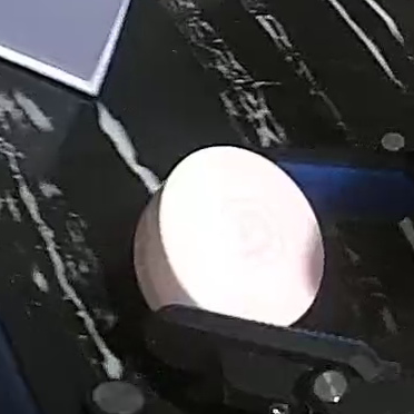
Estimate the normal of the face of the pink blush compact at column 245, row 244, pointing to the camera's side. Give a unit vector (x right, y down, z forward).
(0.38, -0.46, -0.80)
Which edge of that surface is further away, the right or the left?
Right
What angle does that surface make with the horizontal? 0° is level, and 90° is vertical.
4 degrees
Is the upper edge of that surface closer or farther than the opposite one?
Farther
